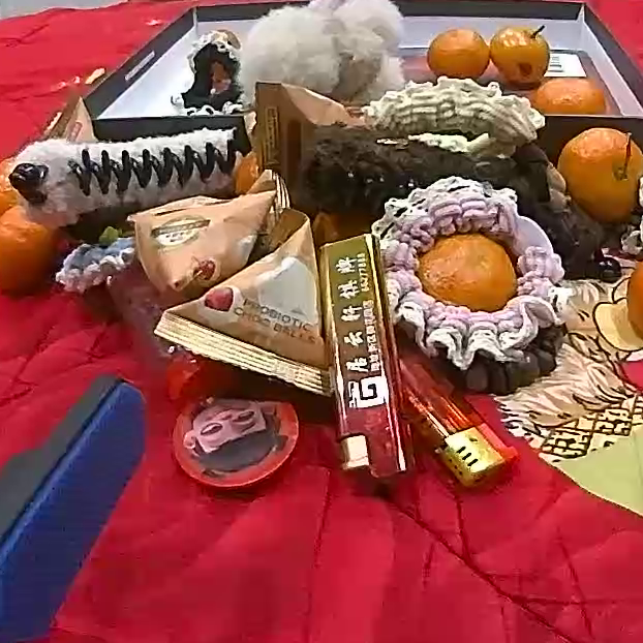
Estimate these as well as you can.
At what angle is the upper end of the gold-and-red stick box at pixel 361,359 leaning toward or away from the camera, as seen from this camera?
26 degrees away
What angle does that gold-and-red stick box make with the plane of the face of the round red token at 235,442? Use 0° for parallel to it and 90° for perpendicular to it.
13 degrees
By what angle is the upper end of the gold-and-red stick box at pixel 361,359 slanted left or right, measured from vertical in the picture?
8 degrees left
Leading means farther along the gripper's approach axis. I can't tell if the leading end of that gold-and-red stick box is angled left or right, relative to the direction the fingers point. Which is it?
left
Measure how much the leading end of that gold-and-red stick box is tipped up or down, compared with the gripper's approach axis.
35 degrees up
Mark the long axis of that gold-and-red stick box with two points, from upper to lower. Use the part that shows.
346,237 and 379,480
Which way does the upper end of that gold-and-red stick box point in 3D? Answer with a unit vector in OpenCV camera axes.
(-0.08, -0.87, 0.49)
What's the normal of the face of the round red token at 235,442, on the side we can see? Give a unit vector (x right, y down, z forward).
(-0.15, -0.65, -0.74)
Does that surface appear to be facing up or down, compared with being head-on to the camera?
up
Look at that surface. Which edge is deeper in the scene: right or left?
left
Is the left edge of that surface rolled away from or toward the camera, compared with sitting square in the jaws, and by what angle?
3 degrees away
